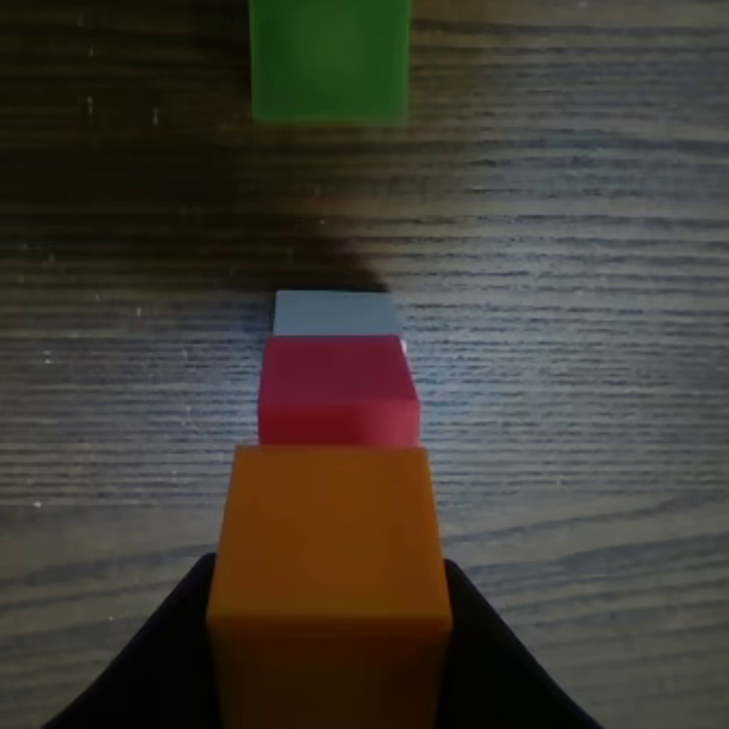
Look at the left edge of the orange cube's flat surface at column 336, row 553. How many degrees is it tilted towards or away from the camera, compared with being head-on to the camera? 3° towards the camera.
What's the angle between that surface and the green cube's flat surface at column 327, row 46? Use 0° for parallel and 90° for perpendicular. 77°.
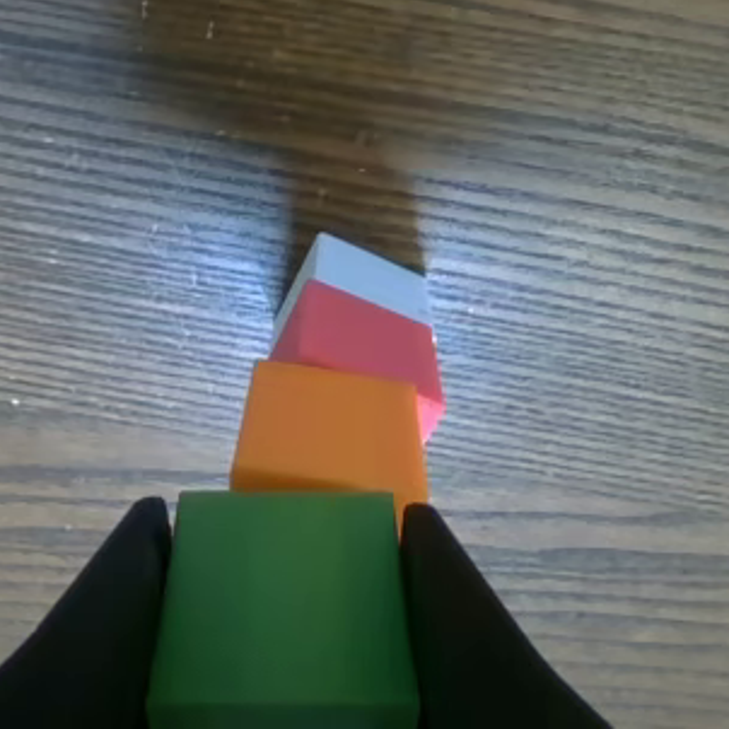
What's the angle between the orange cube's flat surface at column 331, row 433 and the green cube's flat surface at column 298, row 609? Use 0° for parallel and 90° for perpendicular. 9°.
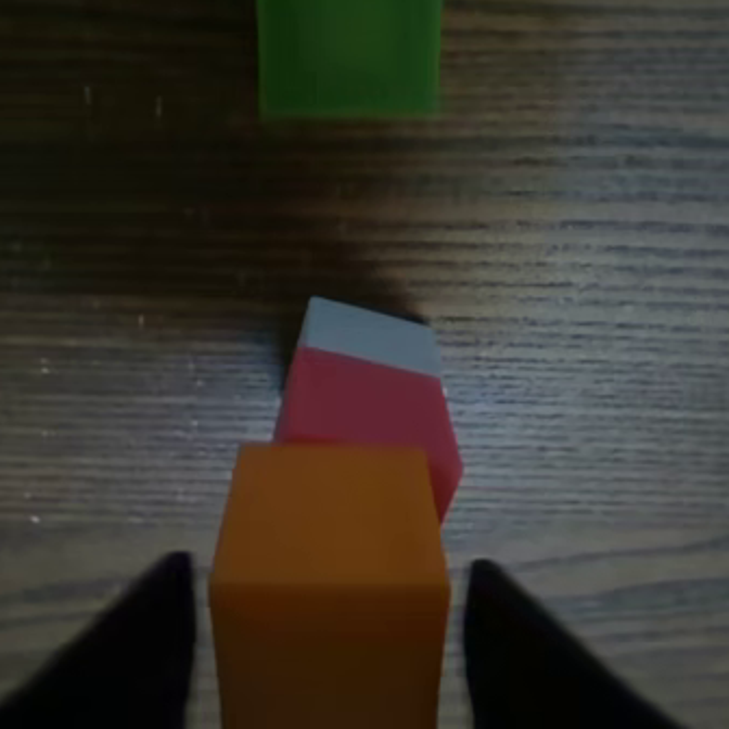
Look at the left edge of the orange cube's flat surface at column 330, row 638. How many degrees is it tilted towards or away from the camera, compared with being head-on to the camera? 1° towards the camera.
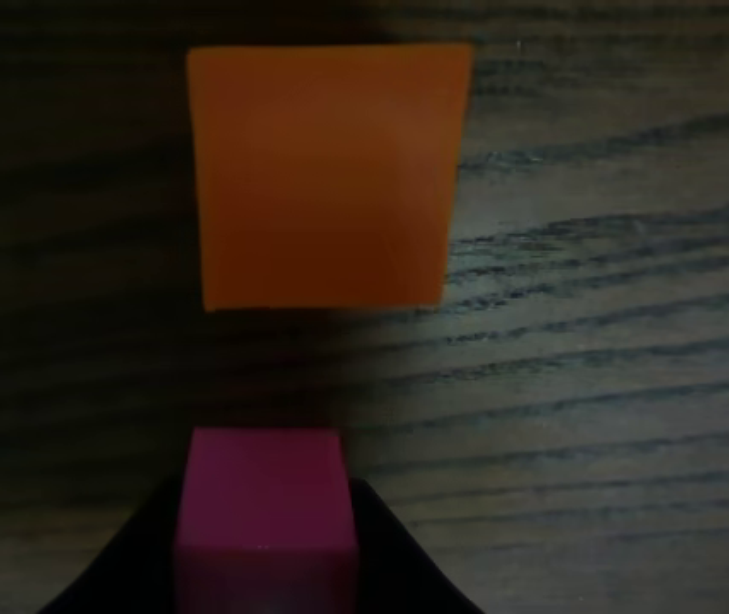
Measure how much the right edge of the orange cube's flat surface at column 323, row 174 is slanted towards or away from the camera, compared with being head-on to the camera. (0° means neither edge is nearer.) 7° away from the camera.
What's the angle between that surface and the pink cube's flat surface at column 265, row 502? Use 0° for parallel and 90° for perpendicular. 86°.
